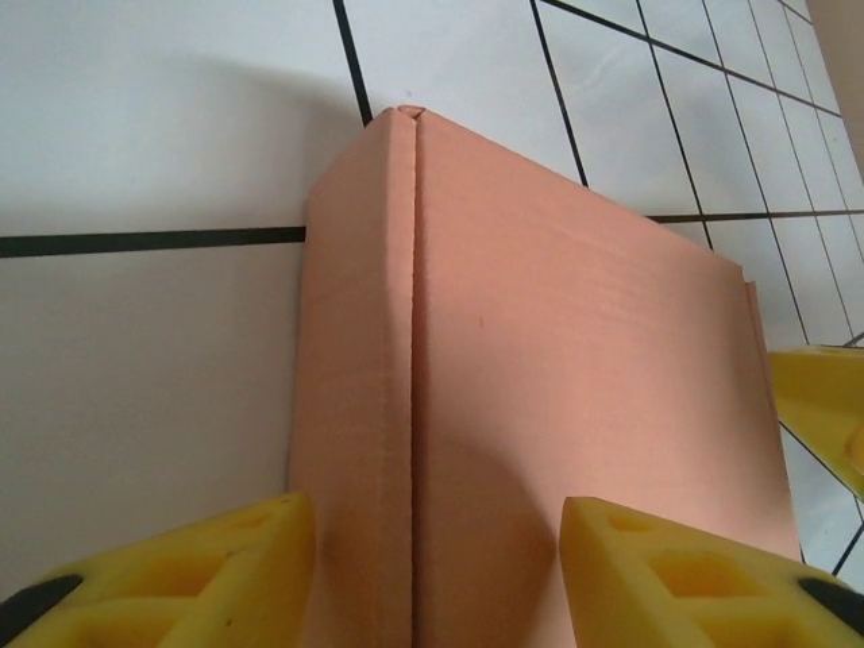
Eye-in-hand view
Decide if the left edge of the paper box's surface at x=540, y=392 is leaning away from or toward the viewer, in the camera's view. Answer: Toward the viewer
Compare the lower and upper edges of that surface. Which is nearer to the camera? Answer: The lower edge
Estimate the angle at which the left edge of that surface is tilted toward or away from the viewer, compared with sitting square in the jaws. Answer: Toward the viewer by 38°
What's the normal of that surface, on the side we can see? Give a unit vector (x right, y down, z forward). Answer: [0.61, -0.23, -0.75]
